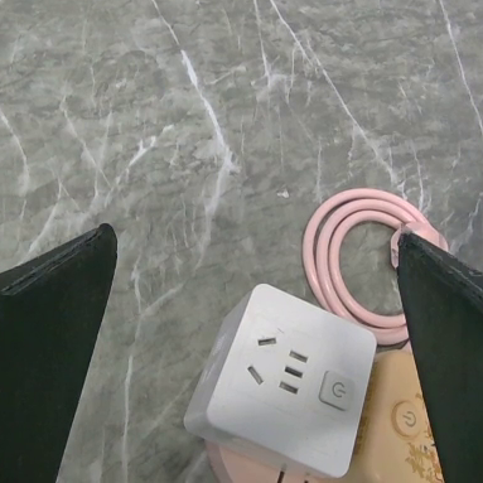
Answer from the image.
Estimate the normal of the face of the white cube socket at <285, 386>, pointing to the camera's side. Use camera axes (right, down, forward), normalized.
x=0.23, y=-0.36, z=-0.90
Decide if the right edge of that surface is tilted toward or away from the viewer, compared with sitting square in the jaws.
away from the viewer
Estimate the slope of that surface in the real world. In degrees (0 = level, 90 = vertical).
3 deg
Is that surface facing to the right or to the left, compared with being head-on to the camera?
to the right
